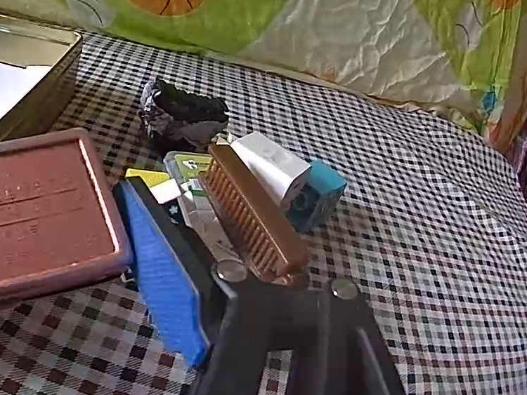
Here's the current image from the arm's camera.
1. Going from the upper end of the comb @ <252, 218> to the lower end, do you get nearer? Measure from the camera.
Yes.
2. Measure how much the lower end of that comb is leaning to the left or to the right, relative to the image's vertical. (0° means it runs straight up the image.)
33° right.
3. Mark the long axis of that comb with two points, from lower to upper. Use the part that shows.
<294, 288> and <205, 149>
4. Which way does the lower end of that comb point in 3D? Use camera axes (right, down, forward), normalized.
[0.51, 0.64, -0.58]
